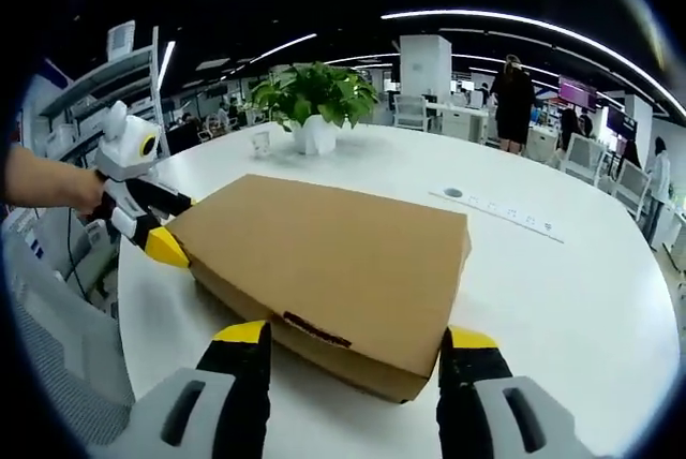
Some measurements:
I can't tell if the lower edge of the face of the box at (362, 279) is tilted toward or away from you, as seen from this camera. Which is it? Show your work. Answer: Normal (right, down, forward): (-0.08, -0.80, -0.59)
Result: Toward me.
